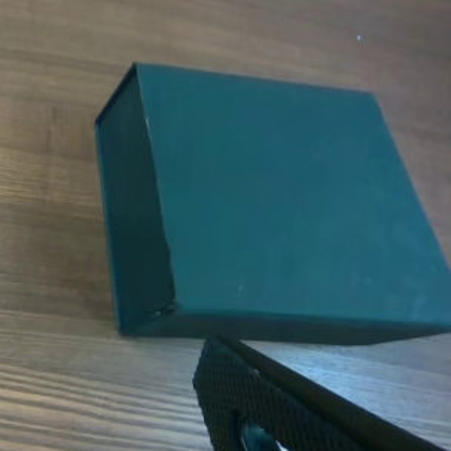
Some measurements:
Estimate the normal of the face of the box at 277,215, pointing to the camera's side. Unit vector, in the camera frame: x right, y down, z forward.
x=0.55, y=-0.37, z=-0.75
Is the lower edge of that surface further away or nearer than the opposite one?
Nearer.
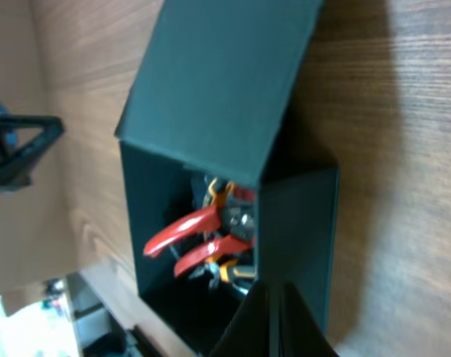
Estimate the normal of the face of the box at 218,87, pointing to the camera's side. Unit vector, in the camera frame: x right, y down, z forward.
x=-0.71, y=-0.26, z=-0.65
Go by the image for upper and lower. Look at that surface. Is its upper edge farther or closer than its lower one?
Farther.
